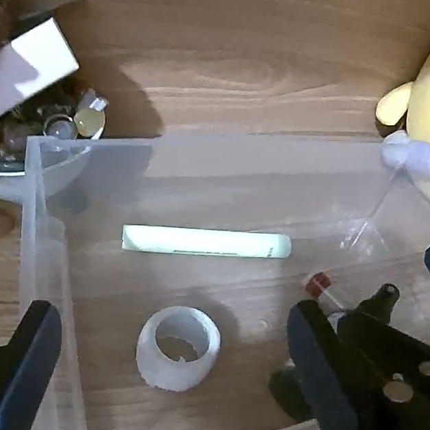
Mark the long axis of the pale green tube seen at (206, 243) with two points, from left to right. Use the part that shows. (121, 237) and (291, 248)
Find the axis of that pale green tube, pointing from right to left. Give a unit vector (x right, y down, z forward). [-0.96, -0.08, -0.26]
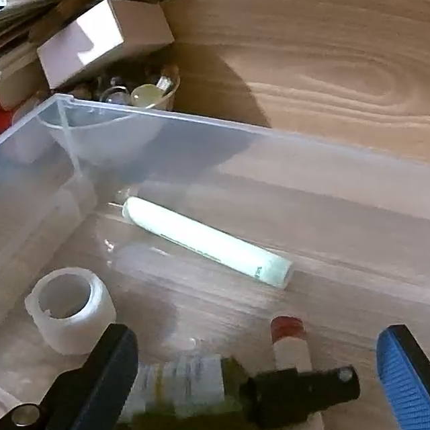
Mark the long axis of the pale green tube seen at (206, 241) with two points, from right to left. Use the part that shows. (289, 278) and (123, 204)
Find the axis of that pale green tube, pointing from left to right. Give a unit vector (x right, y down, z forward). [0.84, 0.35, -0.41]
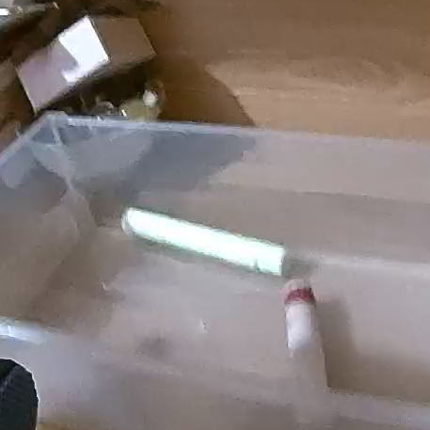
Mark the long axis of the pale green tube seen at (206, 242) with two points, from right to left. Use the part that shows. (291, 267) and (121, 217)
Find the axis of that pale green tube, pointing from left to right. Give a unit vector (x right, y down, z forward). [0.87, 0.23, -0.43]
